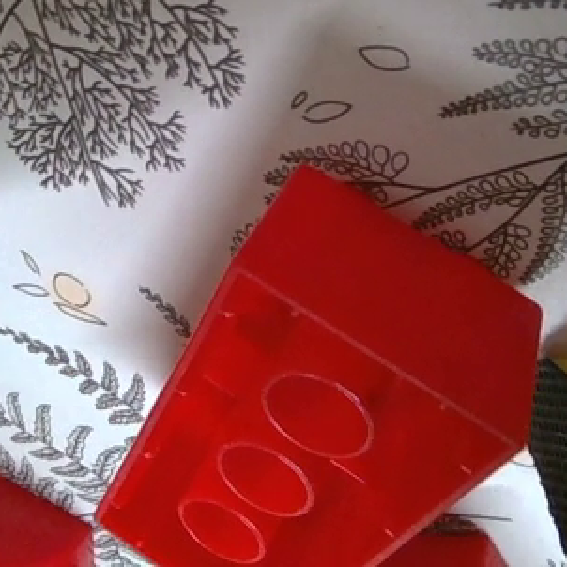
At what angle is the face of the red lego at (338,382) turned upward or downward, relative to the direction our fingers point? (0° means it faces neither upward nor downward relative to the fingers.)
4° down

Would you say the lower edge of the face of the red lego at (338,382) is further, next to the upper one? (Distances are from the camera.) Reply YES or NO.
YES

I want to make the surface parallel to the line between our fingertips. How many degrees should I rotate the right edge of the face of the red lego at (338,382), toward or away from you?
turn it 26° away from me

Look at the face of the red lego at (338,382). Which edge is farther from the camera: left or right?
left

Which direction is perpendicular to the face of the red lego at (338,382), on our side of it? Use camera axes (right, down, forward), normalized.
x=-0.38, y=0.61, z=-0.70

